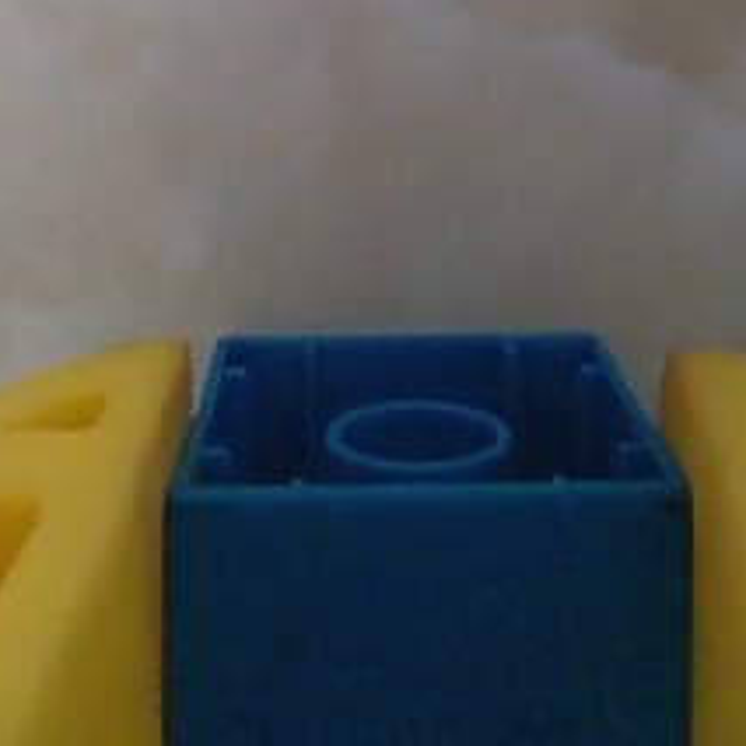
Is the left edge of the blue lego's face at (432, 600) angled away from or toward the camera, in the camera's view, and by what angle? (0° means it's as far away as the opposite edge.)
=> Toward the camera by 3 degrees.
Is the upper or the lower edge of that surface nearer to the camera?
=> The upper edge.
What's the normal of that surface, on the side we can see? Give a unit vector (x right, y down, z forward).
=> (0.01, 0.27, -0.96)
